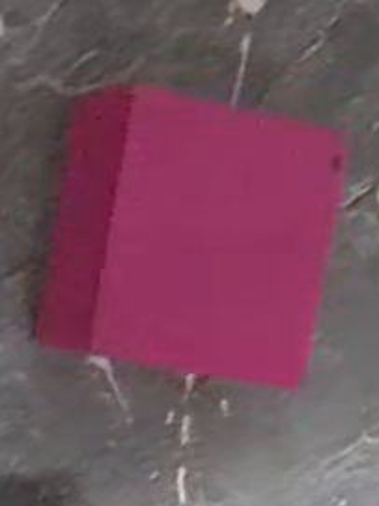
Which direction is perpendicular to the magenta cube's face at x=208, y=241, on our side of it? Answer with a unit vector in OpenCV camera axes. x=0.51, y=0.02, z=-0.86
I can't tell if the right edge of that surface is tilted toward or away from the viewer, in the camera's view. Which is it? Away from the viewer.
